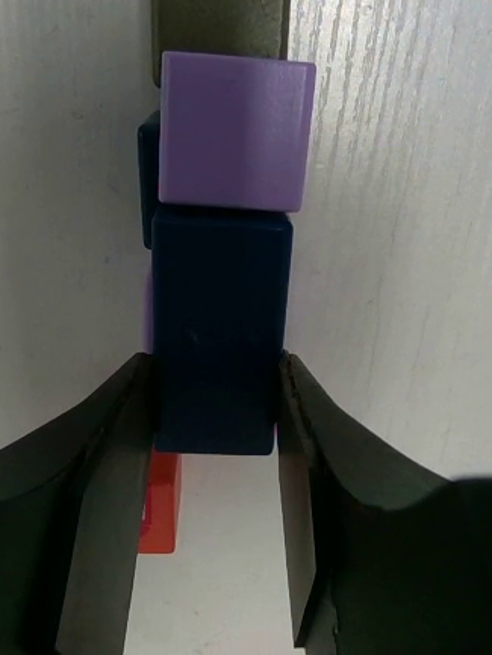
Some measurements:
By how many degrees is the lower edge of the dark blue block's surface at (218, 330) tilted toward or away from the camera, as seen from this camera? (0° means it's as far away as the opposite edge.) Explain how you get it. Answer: Normal (right, down, forward): [0.04, 0.41, -0.91]
Result: 24 deg away from the camera
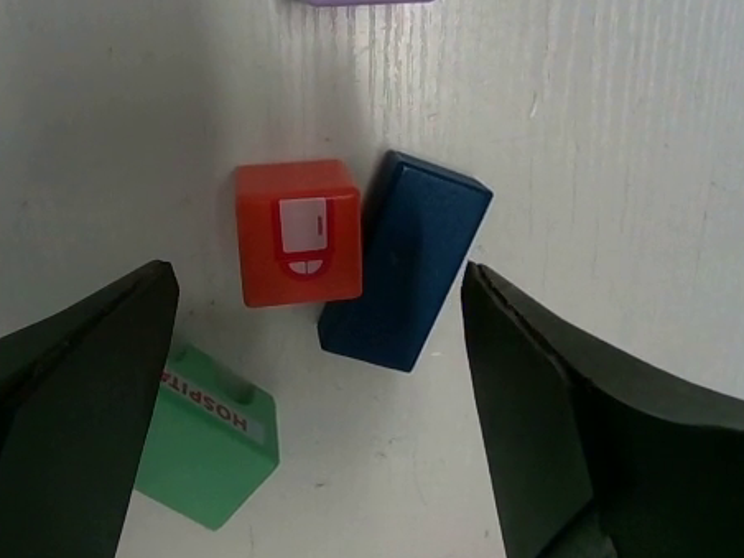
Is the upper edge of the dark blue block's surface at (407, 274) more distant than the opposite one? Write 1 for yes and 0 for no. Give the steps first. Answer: Normal (right, down, forward): [0.16, 0.41, -0.90]
Result: 0
